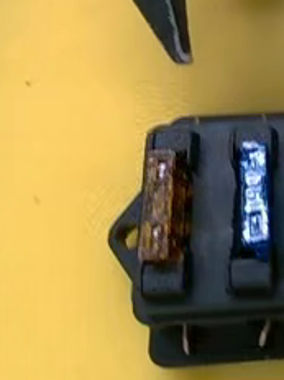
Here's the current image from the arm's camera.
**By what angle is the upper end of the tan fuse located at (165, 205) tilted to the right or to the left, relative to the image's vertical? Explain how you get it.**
Ends: upper (170, 150); lower (160, 262)
Result: right by 5 deg

